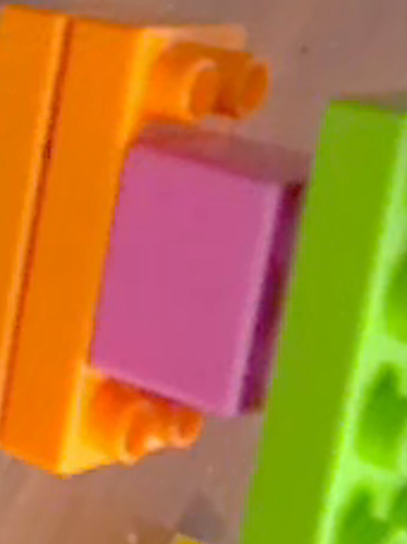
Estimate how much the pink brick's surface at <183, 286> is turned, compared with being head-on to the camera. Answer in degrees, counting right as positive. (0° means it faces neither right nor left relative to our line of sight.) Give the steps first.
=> Normal (right, down, forward): (-0.11, 0.18, -0.98)
Result: -7
